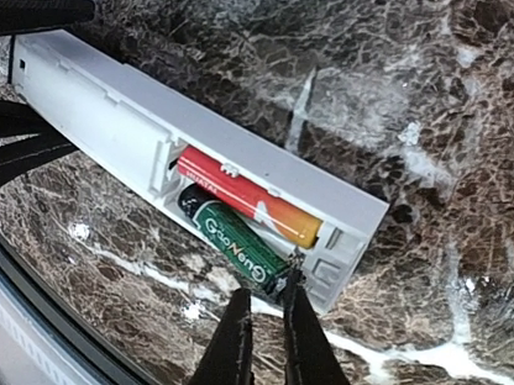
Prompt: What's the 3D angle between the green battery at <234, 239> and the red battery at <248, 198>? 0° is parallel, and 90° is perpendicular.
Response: 13°.

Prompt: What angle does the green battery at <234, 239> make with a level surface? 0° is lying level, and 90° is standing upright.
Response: 15°.

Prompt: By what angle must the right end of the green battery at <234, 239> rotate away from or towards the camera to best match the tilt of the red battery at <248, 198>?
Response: Turn it away from the camera by 8°.

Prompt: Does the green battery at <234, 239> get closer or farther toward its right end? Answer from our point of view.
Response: Closer.

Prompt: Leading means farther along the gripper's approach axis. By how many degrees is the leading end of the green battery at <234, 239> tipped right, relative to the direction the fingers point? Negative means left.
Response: -43

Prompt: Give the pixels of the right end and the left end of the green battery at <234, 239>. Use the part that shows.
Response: <286, 288> and <185, 189>

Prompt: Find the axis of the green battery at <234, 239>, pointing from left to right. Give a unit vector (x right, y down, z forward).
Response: [0.66, 0.58, -0.47]

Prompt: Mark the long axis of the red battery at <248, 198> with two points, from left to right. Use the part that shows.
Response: <180, 155> and <316, 239>

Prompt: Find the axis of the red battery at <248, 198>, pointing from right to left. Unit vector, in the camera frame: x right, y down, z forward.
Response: [-0.81, -0.49, 0.33]

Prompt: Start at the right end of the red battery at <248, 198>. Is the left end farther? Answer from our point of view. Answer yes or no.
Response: Yes.

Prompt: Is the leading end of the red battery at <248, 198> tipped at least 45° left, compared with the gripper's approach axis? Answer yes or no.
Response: Yes.

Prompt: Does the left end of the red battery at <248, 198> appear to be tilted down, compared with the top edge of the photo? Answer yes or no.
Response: No.

